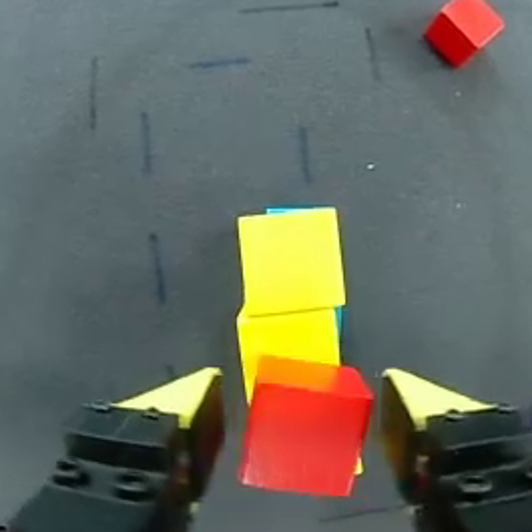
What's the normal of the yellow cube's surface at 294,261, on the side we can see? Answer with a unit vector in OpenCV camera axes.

x=0.00, y=0.04, z=-1.00

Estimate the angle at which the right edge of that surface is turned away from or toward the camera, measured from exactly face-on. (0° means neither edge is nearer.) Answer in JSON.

{"direction": "away", "degrees": 4}

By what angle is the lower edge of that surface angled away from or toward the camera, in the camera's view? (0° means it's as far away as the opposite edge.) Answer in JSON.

{"direction": "away", "degrees": 2}

